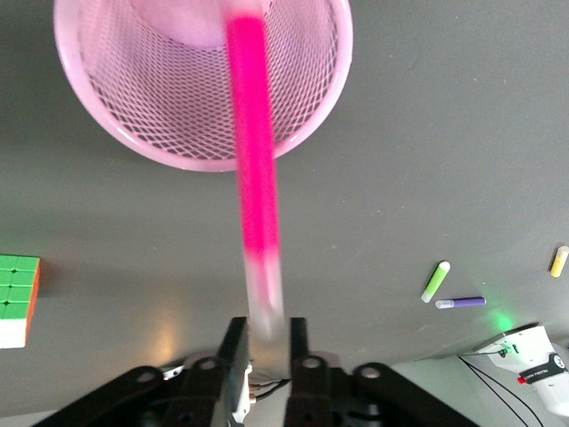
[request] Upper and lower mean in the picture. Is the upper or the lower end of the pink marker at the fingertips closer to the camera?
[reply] Upper
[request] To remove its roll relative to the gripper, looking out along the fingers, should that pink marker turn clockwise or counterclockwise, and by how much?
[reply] Turn it 1 degree clockwise
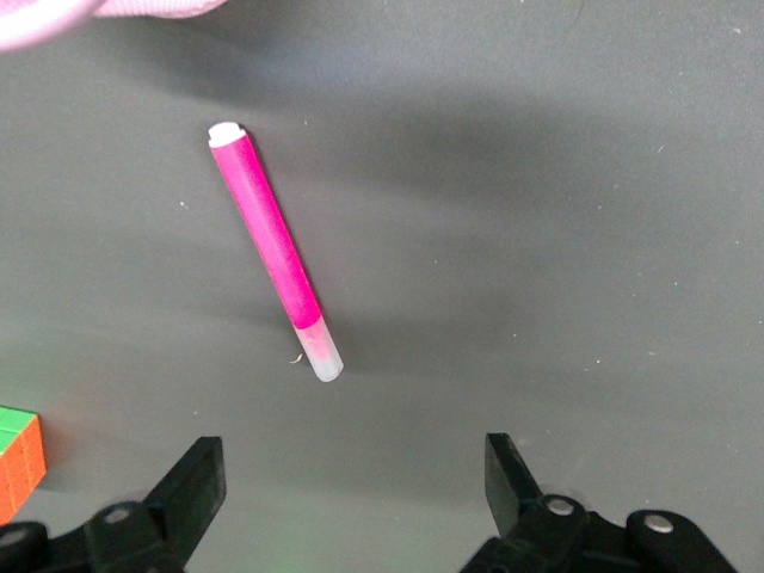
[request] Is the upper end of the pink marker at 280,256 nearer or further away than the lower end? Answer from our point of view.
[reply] Nearer
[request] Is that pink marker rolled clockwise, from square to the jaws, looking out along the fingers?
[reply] Nope
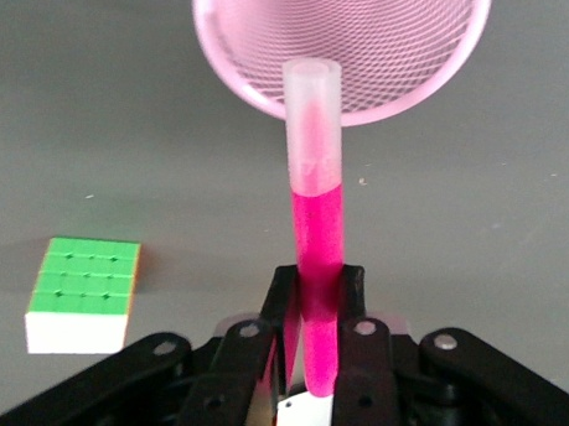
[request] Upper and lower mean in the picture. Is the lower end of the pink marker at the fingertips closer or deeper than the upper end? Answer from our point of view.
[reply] Deeper
